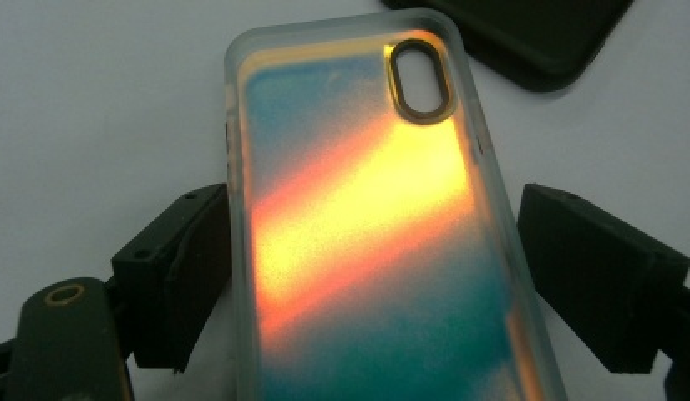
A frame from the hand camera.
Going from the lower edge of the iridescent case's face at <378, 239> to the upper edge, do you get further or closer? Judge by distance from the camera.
further

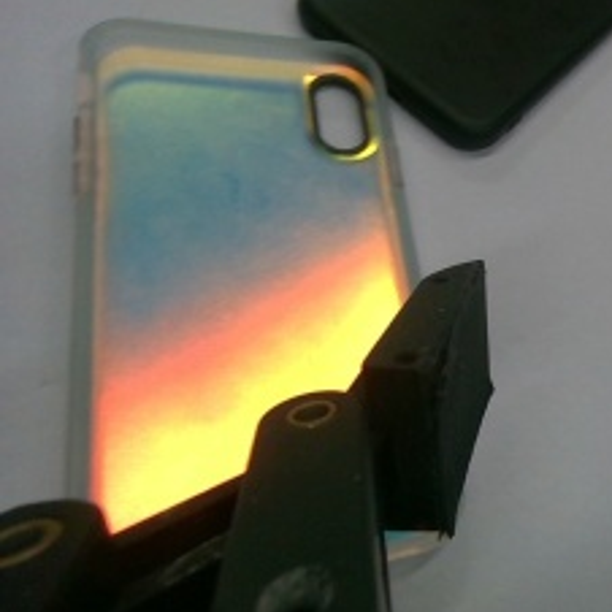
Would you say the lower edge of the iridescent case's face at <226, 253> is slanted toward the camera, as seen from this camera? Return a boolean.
true

